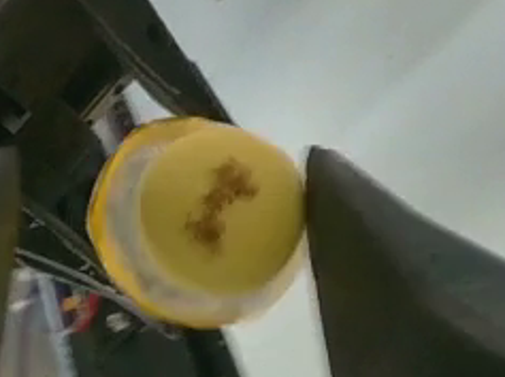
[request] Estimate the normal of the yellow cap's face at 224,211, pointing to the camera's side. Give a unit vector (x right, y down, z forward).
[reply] x=0.33, y=-0.09, z=-0.94
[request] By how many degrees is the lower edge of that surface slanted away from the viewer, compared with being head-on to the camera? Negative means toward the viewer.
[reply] -4
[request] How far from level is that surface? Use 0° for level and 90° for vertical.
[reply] 60°
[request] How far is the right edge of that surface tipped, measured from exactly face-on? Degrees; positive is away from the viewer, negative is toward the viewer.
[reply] 18
